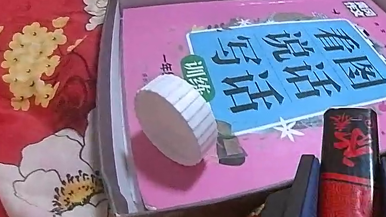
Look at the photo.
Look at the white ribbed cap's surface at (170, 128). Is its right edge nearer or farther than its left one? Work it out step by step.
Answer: Normal (right, down, forward): (-0.63, 0.54, -0.56)
Result: nearer
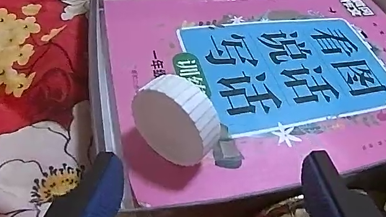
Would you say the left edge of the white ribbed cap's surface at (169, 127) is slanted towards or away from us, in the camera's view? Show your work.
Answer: Normal (right, down, forward): (-0.59, 0.51, -0.62)
Result: away from us
